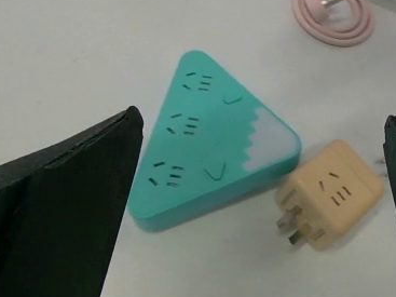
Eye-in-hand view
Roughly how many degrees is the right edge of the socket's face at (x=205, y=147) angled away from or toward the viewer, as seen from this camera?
toward by 5 deg
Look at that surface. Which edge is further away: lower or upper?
upper
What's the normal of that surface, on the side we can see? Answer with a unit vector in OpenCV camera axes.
x=-0.09, y=-0.44, z=-0.89
